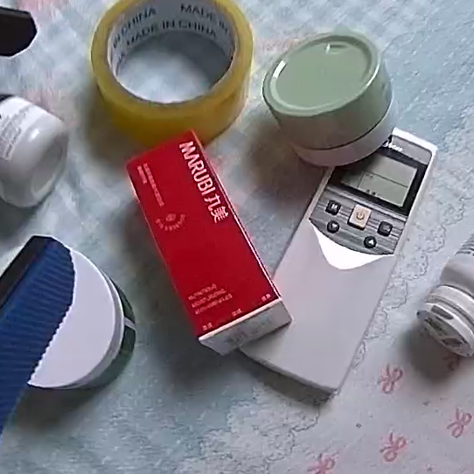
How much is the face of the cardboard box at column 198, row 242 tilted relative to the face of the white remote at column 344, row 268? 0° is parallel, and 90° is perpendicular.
10 degrees
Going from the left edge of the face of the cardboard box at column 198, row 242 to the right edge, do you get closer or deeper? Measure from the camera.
closer
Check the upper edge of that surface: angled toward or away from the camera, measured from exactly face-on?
away
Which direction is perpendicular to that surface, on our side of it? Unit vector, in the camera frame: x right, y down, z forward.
x=-0.22, y=-0.35, z=-0.91
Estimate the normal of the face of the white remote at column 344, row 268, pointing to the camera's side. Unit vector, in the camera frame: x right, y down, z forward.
x=-0.06, y=-0.30, z=-0.95
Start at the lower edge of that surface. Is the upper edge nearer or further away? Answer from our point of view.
further away
